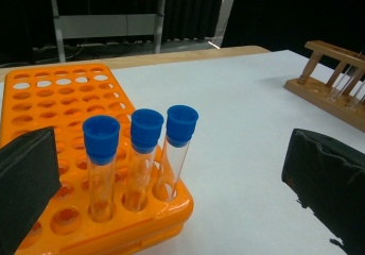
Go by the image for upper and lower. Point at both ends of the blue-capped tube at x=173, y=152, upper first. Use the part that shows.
x=185, y=105 and x=161, y=200
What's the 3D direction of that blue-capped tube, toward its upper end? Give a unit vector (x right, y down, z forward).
[0.20, -0.75, -0.62]
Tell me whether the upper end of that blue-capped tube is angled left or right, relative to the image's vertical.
right
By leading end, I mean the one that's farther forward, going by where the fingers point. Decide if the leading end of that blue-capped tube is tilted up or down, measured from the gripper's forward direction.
down
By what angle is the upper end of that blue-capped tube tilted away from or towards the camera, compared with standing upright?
2 deg towards the camera
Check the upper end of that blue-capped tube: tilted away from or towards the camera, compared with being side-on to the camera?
towards the camera
